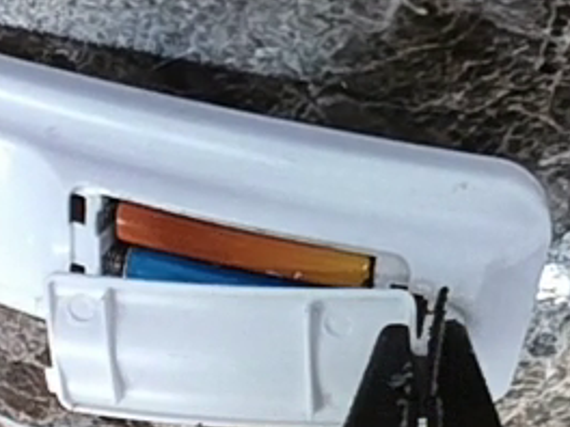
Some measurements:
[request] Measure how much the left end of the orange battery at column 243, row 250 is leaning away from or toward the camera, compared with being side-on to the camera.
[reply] Away from the camera by 12 degrees.
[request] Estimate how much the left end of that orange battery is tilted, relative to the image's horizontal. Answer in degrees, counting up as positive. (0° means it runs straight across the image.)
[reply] 12
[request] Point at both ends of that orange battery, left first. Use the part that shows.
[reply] column 114, row 219 and column 372, row 275
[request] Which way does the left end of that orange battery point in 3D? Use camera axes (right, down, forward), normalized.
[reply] (-0.97, -0.18, 0.16)
